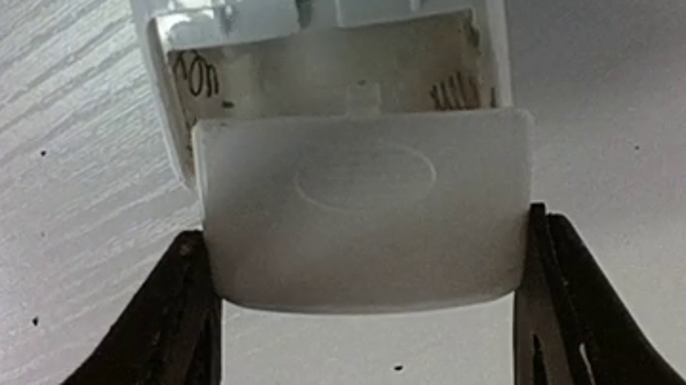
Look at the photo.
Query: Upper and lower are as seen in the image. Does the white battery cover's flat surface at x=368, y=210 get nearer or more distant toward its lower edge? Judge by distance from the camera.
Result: More distant
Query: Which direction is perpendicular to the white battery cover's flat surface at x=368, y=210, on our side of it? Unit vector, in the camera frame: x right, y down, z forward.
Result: [-0.01, 0.30, -0.95]
